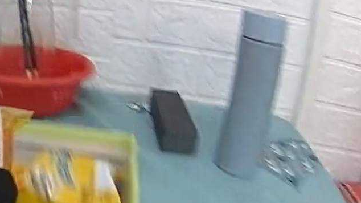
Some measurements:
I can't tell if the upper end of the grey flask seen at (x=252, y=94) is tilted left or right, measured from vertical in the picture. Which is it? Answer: right
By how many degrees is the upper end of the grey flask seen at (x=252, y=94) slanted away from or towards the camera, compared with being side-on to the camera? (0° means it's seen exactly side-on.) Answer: 15 deg towards
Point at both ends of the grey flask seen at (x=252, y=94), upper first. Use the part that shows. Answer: (x=264, y=12) and (x=233, y=176)
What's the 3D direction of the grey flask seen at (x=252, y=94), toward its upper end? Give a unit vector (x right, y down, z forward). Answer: x=0.16, y=-0.94, z=-0.30
